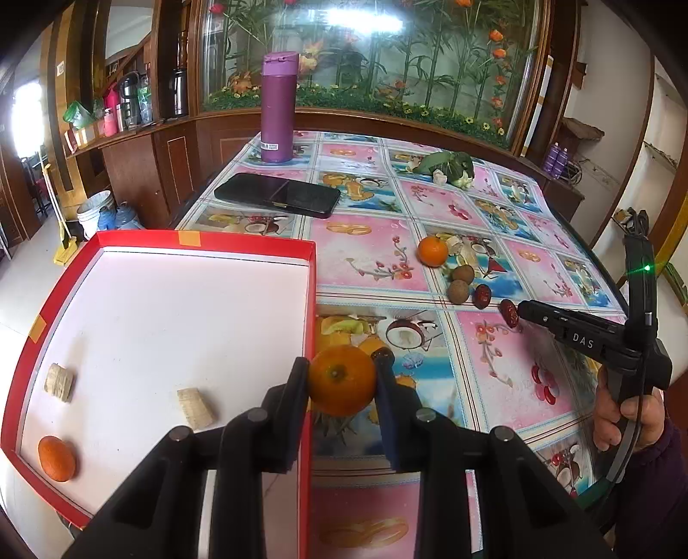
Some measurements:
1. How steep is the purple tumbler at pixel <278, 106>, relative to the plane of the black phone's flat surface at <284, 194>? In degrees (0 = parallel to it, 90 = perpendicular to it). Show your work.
Ends: upper <281, 51>; lower <277, 162>
Axis, lower to upper (right, down, forward): [0.12, -0.72, -0.69]
Other normal: [0.17, -0.68, -0.71]
Result: 86°.
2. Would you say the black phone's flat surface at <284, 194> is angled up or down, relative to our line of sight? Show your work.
Normal (right, down, forward): [0.17, -0.68, -0.71]
Result: Up.
